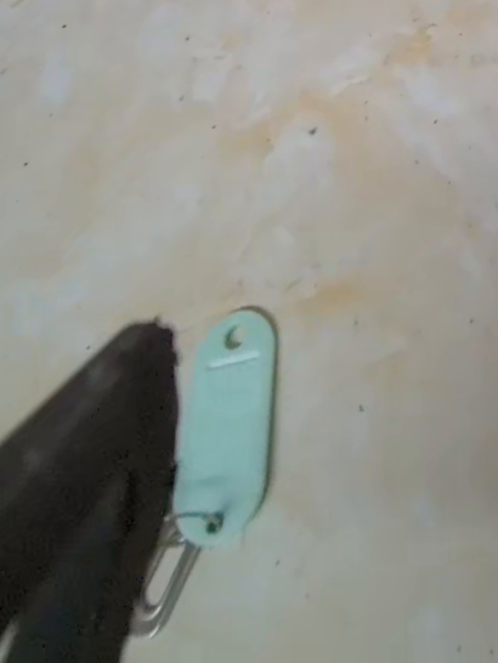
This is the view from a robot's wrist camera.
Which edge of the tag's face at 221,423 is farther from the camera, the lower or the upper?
the upper edge
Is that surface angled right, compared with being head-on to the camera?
no
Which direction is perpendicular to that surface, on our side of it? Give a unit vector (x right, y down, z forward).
[-0.49, -0.36, -0.80]
